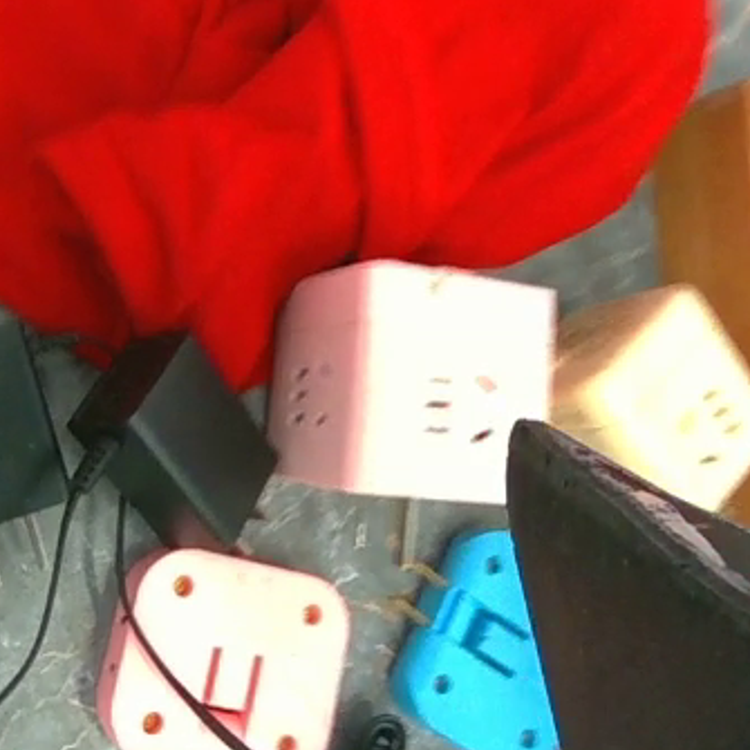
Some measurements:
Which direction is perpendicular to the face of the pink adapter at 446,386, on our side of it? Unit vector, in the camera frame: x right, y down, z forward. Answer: x=0.49, y=-0.02, z=-0.87
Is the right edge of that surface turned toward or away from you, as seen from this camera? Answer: away
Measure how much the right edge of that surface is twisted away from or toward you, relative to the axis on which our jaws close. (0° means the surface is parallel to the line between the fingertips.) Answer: away by 21 degrees
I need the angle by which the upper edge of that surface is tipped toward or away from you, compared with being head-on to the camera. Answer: away by 1 degree
